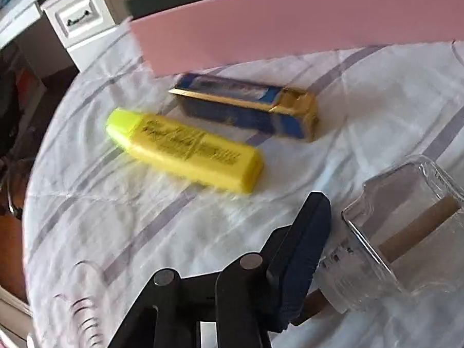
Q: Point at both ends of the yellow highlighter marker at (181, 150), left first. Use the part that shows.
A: (107, 118) and (259, 177)
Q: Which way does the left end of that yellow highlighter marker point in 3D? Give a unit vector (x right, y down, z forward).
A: [-0.83, -0.26, 0.49]
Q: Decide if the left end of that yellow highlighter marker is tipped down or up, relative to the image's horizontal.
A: Up.
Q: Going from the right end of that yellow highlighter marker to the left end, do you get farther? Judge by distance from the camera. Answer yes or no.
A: Yes.
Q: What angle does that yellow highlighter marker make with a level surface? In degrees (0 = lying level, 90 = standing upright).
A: 3 deg.
